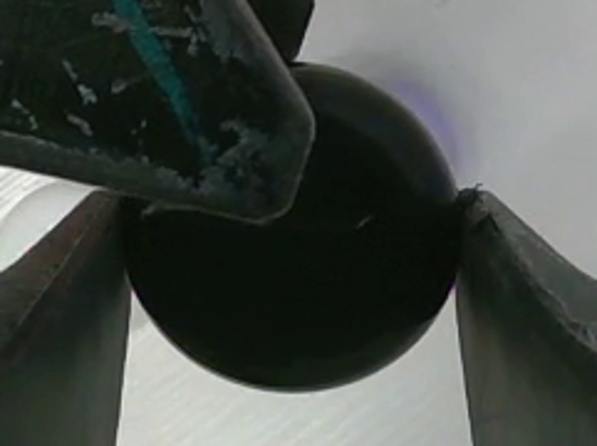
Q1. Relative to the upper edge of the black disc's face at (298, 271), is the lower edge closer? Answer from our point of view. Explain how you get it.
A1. Normal (right, down, forward): x=-0.04, y=0.36, z=-0.93
Result: no

